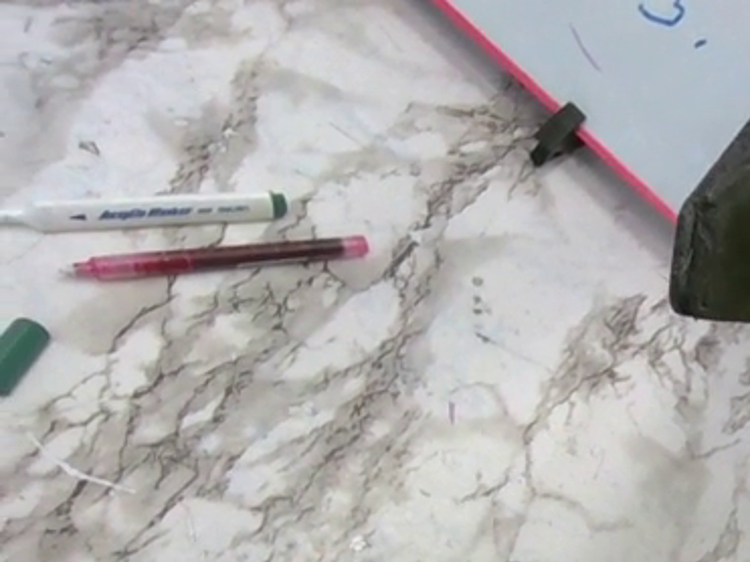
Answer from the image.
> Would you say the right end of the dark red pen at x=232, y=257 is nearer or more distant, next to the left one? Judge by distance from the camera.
More distant.
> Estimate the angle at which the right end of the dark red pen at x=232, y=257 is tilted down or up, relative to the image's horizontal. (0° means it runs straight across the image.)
Up by 5 degrees.
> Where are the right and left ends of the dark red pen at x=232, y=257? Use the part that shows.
x=368, y=245 and x=72, y=270
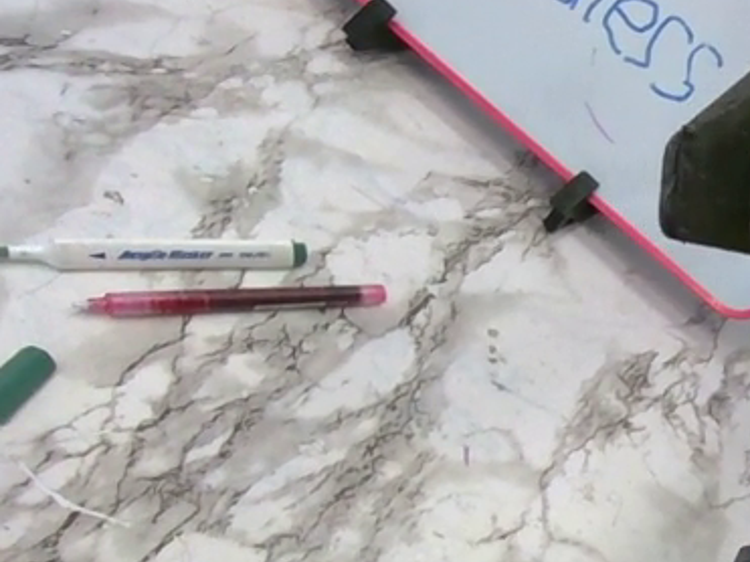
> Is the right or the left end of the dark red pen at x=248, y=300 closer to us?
The left end.
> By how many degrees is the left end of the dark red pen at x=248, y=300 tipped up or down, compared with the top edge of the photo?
Down by 2 degrees.
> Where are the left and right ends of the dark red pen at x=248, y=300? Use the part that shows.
x=86, y=305 and x=385, y=295
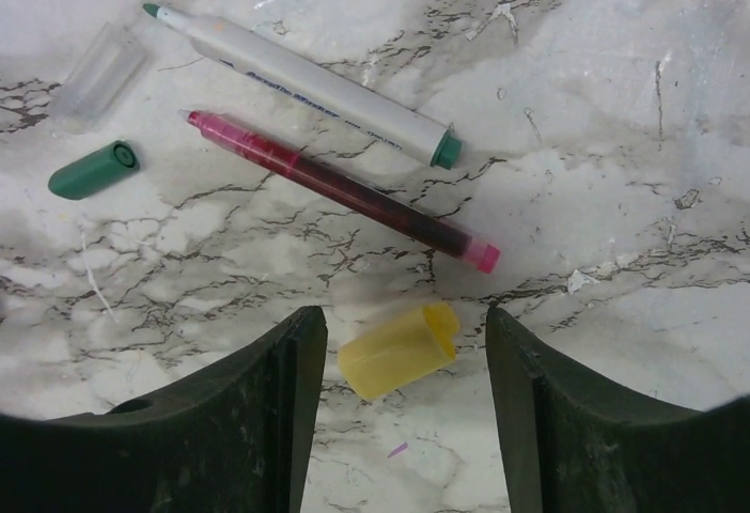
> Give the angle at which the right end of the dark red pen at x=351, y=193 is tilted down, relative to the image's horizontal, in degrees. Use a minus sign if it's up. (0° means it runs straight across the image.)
26
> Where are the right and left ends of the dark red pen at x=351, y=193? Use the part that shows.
x=496, y=265 and x=186, y=112
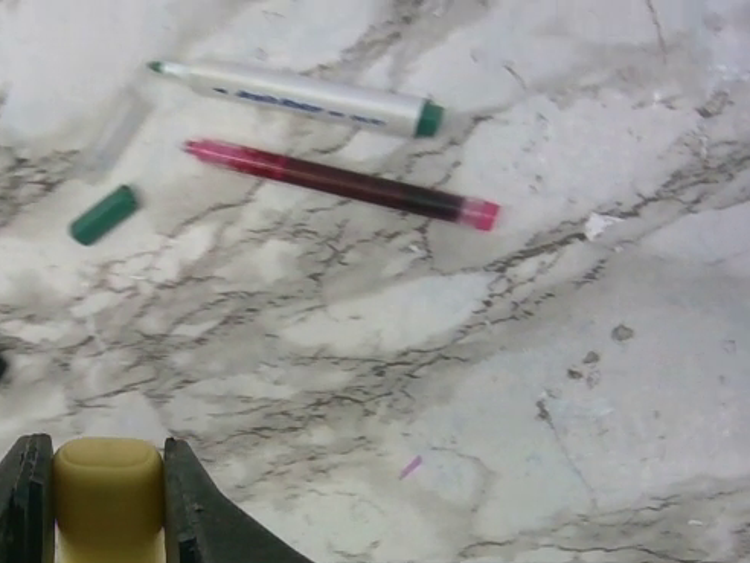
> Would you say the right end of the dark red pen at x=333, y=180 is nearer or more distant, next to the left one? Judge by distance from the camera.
Nearer.
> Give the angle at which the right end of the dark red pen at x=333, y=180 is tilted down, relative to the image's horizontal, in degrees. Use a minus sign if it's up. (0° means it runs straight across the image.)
13
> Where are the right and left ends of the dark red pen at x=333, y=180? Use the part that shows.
x=495, y=219 and x=184, y=145
